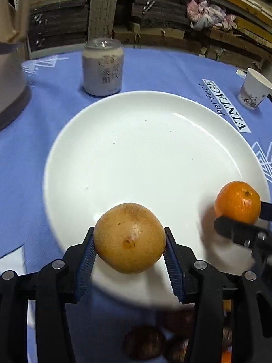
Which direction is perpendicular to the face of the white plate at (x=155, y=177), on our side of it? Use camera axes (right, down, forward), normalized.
x=0.14, y=-0.45, z=-0.88
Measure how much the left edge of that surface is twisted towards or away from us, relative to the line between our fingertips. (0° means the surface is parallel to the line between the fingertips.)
6° towards us.
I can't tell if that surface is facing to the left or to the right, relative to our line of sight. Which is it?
To the right.
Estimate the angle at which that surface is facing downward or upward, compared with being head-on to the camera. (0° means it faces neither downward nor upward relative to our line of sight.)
29° upward.
